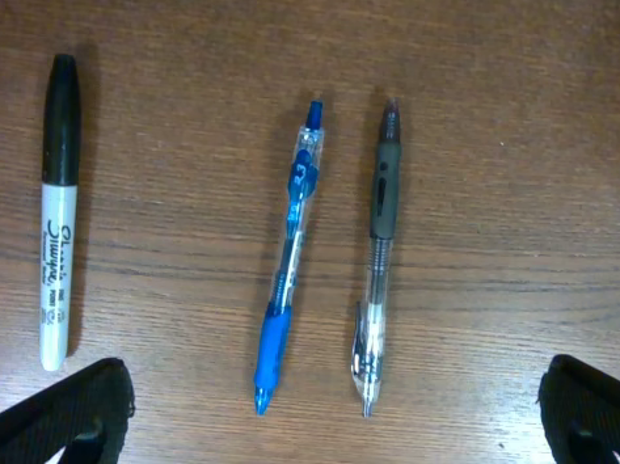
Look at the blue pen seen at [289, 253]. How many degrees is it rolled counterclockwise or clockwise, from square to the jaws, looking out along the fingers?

11 deg clockwise

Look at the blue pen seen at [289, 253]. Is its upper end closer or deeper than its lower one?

closer

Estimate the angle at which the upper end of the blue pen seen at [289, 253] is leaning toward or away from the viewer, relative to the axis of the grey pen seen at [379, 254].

0 deg

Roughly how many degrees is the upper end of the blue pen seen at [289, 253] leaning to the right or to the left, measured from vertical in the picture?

10 deg to the right

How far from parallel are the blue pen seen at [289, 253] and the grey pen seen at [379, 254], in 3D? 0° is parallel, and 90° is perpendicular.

7 deg

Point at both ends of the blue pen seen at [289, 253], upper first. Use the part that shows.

[316, 101] and [260, 414]

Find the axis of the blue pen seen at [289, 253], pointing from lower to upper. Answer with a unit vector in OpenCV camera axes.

[0.18, -0.95, -0.24]

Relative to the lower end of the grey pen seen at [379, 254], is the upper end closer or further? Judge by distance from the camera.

closer

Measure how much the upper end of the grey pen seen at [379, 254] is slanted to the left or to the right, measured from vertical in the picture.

6 deg to the right

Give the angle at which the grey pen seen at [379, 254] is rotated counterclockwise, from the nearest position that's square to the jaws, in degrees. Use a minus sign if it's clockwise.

-4

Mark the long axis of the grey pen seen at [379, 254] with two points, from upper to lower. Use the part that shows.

[395, 99] and [362, 415]

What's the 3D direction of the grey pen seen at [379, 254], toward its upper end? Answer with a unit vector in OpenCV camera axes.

[0.06, -0.97, -0.25]

